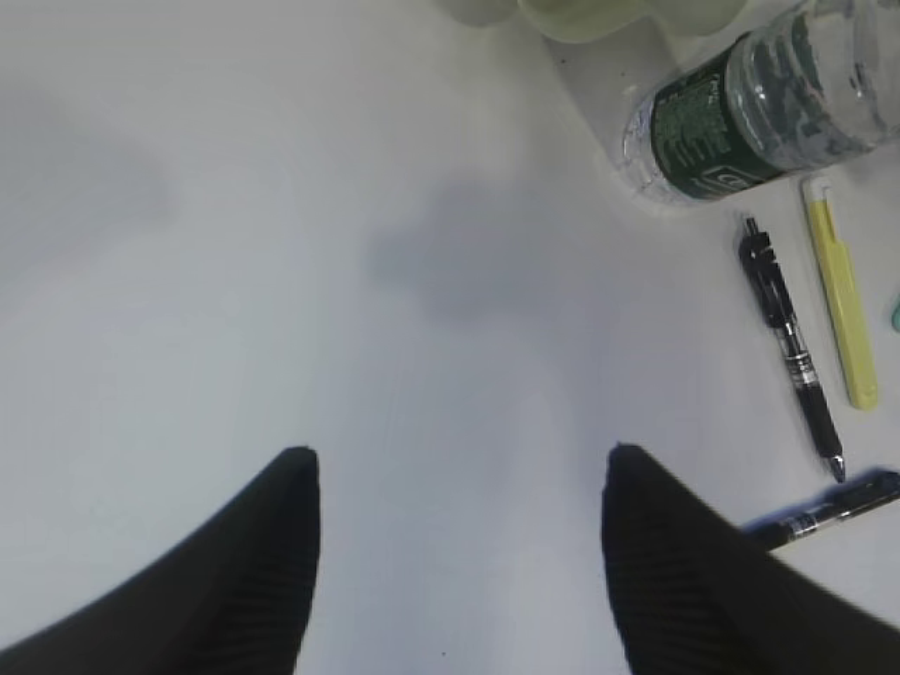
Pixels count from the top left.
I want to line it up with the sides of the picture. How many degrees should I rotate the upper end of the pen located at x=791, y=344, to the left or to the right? Turn it 21° to the right.
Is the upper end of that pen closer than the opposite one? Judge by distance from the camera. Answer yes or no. Yes.
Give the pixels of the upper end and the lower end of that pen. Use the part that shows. x=742, y=216 and x=843, y=481
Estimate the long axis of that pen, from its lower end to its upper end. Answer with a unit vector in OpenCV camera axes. x=-0.39, y=-0.92, z=-0.11
